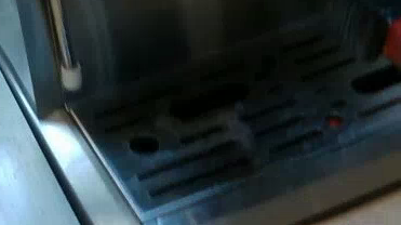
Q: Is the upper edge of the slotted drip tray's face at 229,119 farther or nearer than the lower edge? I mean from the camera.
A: Farther
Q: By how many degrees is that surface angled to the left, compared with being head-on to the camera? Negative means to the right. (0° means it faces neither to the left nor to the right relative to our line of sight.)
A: -4
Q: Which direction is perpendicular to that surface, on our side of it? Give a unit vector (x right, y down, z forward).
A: x=0.02, y=-0.75, z=-0.66
